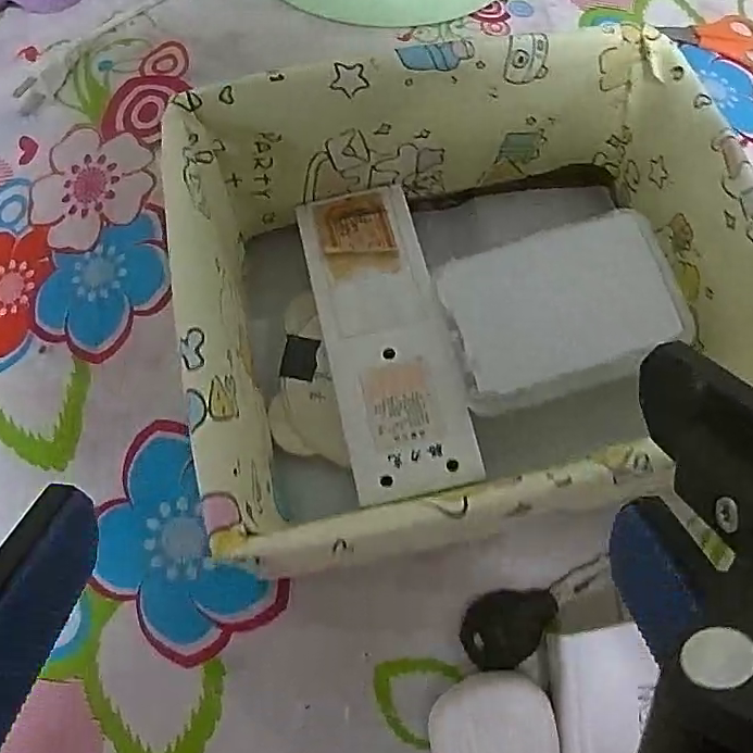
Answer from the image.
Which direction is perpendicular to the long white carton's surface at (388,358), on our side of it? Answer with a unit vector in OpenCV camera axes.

(-0.05, -0.29, -0.95)

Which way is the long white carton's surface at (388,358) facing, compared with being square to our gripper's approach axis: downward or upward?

Up

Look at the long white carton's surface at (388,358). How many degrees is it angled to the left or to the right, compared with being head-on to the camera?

Left by 2°

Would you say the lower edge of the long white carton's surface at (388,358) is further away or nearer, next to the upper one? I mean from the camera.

Nearer

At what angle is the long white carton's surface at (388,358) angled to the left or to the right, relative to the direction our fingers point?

Left by 7°

